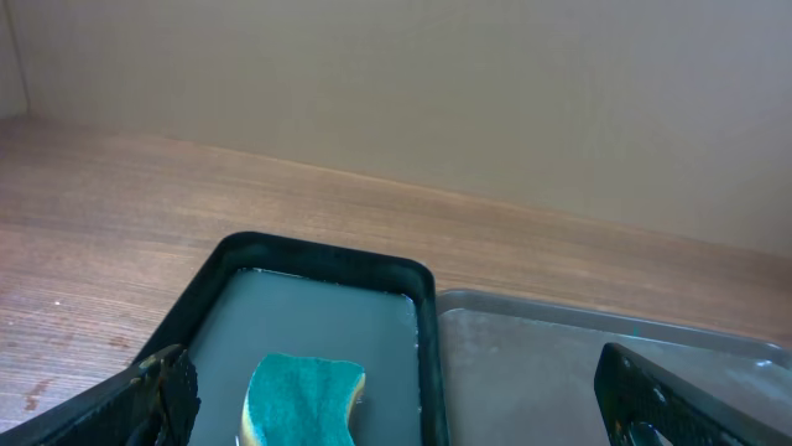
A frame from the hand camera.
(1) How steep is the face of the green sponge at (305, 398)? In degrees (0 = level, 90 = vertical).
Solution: 2 degrees
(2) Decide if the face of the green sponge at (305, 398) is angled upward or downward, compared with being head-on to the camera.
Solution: upward
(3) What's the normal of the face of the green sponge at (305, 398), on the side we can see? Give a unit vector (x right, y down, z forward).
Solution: (0.21, -0.87, -0.45)
